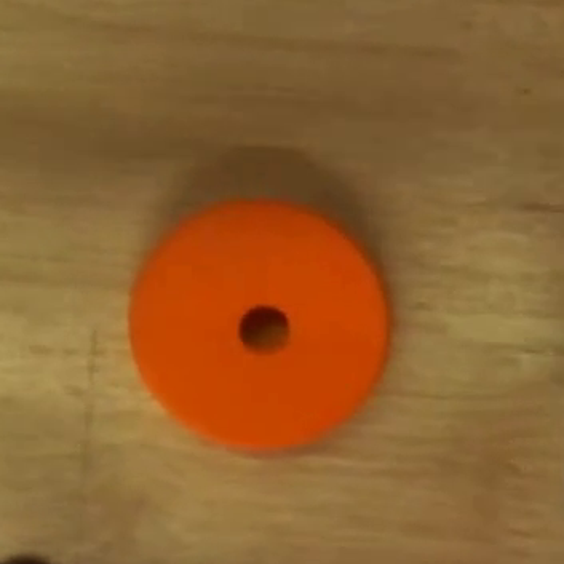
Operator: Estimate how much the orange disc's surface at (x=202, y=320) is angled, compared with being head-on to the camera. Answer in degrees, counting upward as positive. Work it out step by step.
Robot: Normal (right, down, forward): [0.05, 0.19, -0.98]
Result: -13
